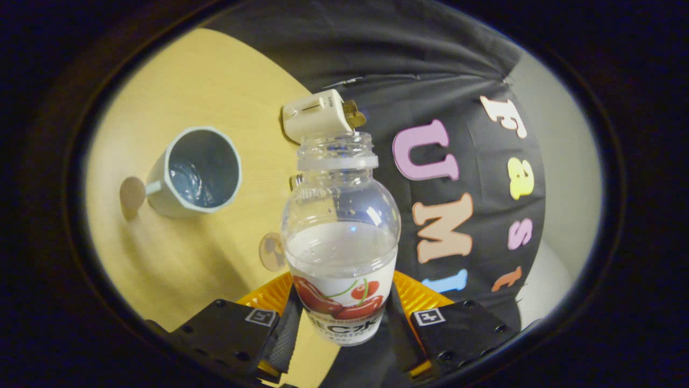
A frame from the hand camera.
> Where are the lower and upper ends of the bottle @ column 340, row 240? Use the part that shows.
column 349, row 345 and column 335, row 132
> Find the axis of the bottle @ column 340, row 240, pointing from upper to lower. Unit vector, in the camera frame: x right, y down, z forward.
(0.04, 1.00, -0.03)
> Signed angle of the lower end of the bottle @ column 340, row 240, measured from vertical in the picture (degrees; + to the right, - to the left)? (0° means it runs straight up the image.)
4
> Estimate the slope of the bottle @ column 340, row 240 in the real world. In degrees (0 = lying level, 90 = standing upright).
8 degrees
